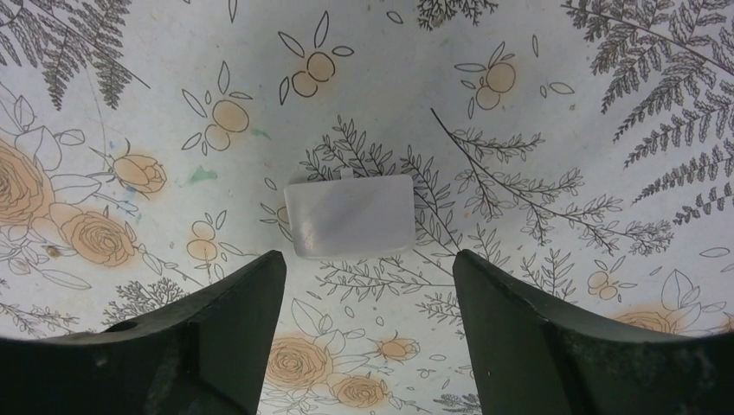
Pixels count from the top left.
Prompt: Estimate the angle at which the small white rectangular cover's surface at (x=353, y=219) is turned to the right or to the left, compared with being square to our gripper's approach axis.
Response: Right by 4 deg

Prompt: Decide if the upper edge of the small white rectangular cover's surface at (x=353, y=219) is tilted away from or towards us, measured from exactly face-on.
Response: Towards

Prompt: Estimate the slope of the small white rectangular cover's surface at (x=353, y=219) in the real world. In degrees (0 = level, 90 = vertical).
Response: 3 deg

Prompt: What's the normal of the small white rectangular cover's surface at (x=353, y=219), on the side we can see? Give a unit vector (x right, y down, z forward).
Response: x=0.04, y=0.45, z=-0.89

